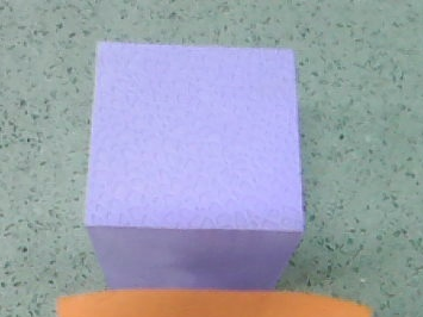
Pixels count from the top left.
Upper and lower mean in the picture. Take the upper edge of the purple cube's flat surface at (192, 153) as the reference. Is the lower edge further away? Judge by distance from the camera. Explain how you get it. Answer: Normal (right, down, forward): x=0.04, y=-0.50, z=-0.86
Result: Nope
